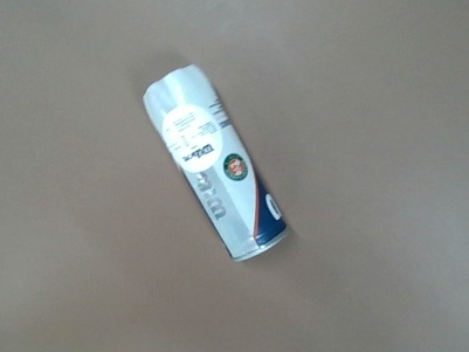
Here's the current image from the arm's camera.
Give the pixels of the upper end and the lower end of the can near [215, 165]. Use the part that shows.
[165, 76] and [263, 250]
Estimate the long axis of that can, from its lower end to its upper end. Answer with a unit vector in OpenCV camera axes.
(-0.49, -0.87, -0.07)
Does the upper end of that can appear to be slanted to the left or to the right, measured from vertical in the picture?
Left
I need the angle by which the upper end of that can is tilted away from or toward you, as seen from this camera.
2 degrees toward
